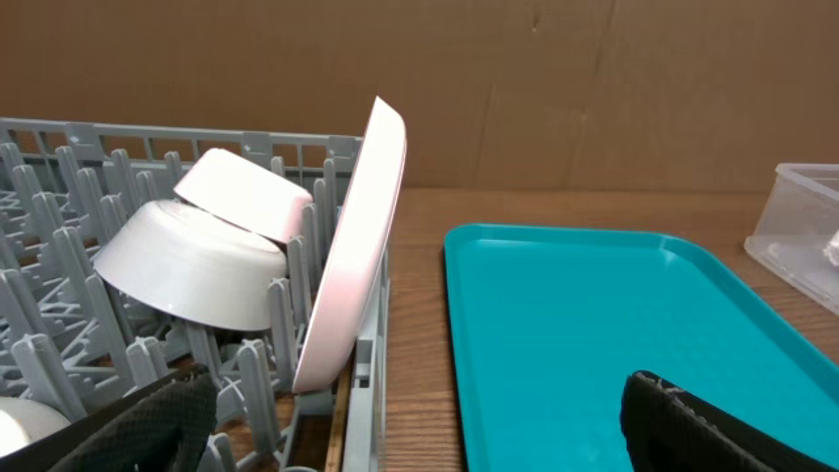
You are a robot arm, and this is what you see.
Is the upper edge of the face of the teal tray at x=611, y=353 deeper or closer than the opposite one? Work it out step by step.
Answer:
Normal (right, down, forward): [0.07, -0.86, -0.50]
Result: deeper
